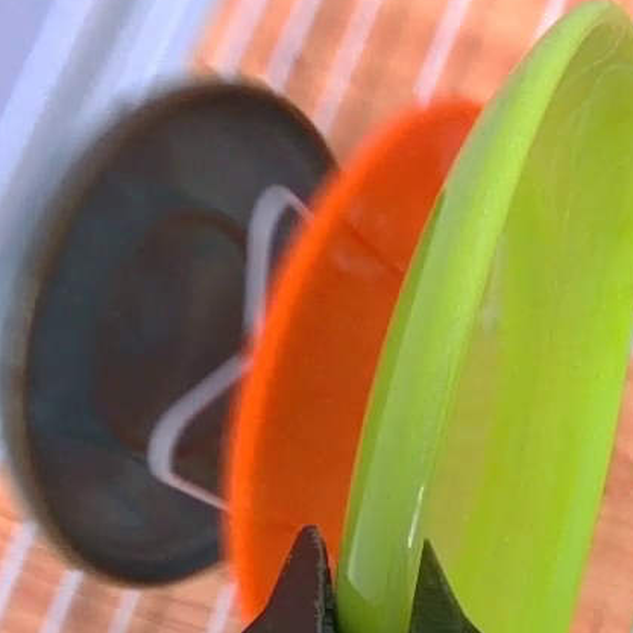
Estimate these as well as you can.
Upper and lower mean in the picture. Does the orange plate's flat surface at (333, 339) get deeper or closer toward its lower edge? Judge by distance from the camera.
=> Deeper.
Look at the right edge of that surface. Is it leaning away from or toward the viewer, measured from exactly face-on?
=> Away.
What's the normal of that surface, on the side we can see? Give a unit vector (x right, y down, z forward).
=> x=0.72, y=0.20, z=-0.66
